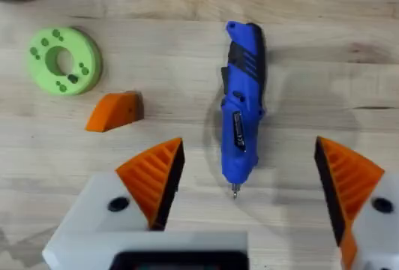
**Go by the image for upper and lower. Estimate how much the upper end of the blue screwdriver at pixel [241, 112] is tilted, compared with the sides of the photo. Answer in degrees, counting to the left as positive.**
-5

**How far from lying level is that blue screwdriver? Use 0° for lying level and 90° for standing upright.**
4 degrees.

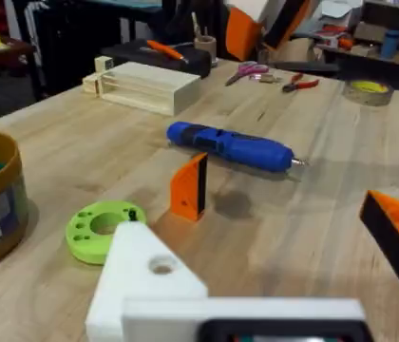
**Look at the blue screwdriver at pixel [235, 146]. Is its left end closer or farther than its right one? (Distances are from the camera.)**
Farther.

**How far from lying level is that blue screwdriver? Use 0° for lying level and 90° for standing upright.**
1 degree.

